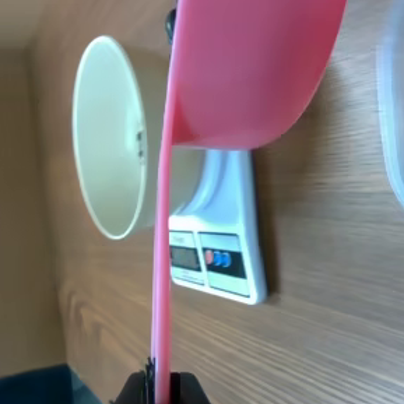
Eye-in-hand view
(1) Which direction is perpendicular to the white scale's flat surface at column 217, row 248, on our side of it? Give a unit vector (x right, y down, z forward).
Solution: [-0.83, 0.21, -0.51]
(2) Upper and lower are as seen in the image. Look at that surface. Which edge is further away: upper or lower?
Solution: lower
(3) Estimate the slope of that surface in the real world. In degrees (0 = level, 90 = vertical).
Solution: 6 degrees
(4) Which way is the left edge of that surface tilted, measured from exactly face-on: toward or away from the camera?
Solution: away
